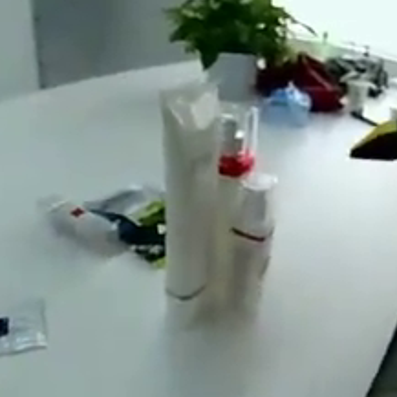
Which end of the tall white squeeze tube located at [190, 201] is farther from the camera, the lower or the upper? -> The lower end
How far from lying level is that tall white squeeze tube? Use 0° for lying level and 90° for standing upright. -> 88°
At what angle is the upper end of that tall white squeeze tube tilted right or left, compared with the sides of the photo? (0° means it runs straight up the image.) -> Right by 2°
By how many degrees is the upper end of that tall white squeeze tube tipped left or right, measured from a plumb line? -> 0°
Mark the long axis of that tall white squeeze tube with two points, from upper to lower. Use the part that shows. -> [192, 82] and [183, 321]
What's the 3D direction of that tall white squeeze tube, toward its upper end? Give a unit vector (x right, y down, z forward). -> (0.05, -0.90, -0.43)
